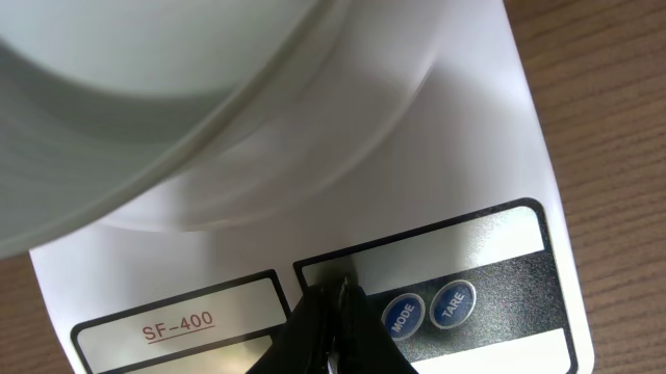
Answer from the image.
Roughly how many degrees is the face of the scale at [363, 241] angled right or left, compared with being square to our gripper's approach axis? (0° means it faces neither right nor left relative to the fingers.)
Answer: 4 deg left
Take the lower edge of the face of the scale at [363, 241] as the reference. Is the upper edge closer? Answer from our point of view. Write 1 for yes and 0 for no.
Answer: 1
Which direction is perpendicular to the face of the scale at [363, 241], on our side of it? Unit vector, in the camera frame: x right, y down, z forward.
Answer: [-0.07, 0.13, -0.99]
